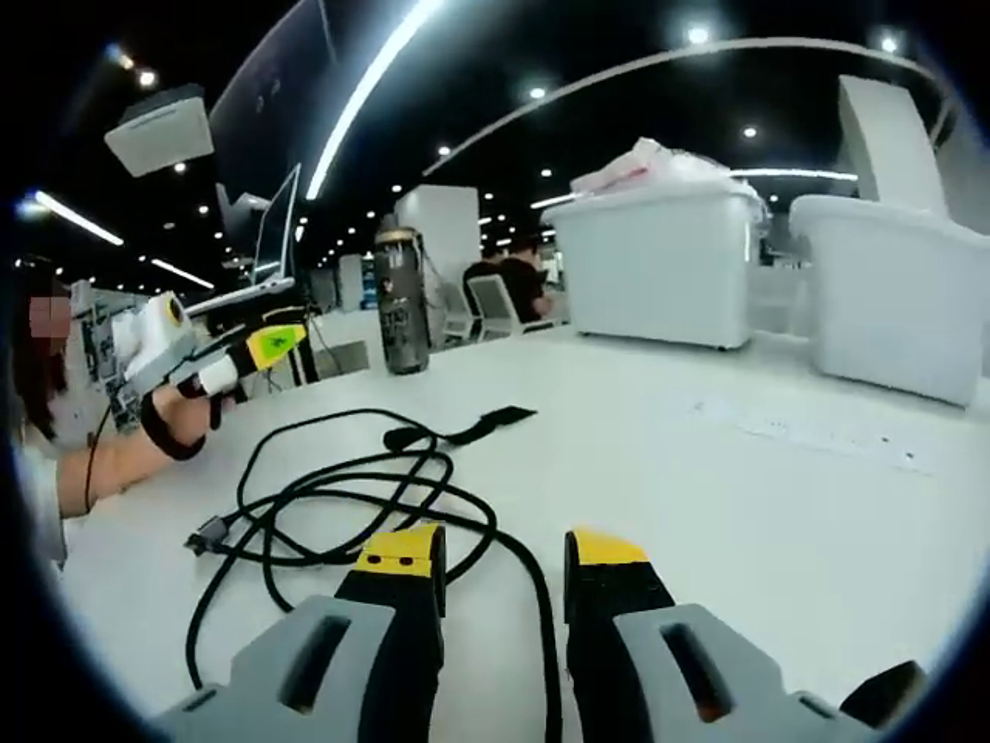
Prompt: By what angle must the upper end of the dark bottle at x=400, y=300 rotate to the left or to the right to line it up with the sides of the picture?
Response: turn it to the right by 4 degrees

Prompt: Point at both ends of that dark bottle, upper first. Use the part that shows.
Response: x=397, y=227 and x=407, y=374

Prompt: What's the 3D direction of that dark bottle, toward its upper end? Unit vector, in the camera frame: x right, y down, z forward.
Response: x=-0.07, y=-0.98, z=-0.19

